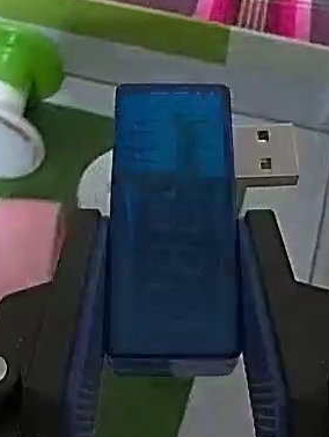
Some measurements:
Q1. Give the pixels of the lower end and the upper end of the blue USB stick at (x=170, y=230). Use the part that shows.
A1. (x=170, y=375) and (x=170, y=85)

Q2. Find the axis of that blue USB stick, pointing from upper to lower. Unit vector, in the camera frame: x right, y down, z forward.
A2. [0.00, 0.91, -0.42]

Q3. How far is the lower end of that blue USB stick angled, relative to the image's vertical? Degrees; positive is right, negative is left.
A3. 0

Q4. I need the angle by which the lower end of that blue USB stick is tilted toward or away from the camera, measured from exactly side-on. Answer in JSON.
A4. {"direction": "toward", "degrees": 25}

